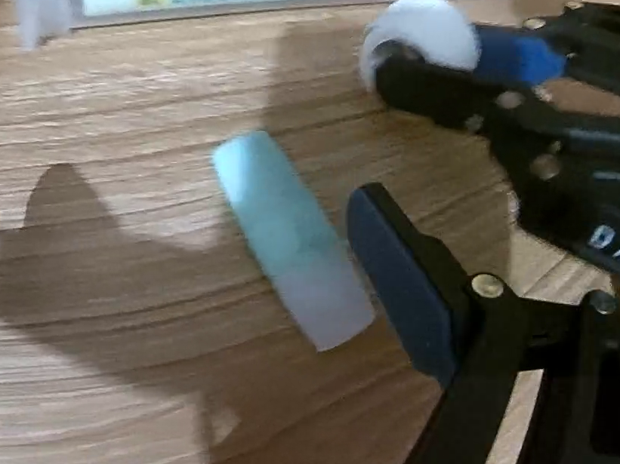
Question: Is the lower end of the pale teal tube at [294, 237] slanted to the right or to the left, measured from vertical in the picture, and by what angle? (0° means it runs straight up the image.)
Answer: 29° right

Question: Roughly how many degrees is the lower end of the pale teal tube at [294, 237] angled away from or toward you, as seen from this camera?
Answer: 7° toward

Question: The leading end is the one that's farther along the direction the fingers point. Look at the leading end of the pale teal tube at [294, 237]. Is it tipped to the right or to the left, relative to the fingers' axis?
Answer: left

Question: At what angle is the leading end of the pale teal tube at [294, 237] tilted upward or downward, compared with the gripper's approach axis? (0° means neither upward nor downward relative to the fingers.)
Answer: 38° up

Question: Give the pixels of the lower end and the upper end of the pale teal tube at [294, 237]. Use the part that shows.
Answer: [349, 340] and [237, 134]

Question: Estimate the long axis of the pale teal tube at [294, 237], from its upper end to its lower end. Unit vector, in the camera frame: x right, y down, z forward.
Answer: [0.49, 0.86, -0.11]

